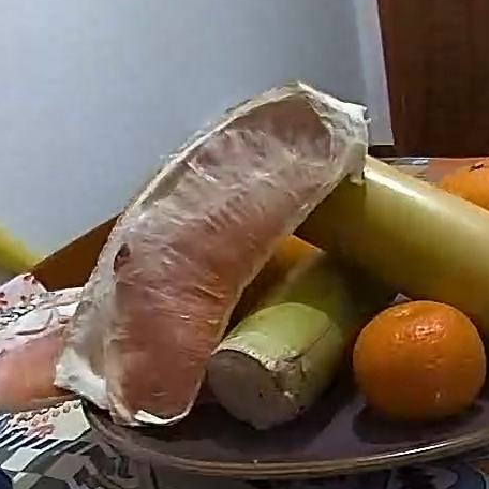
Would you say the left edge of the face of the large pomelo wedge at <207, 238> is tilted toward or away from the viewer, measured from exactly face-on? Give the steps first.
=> Normal (right, down, forward): [-0.26, -0.22, -0.94]
Result: Away
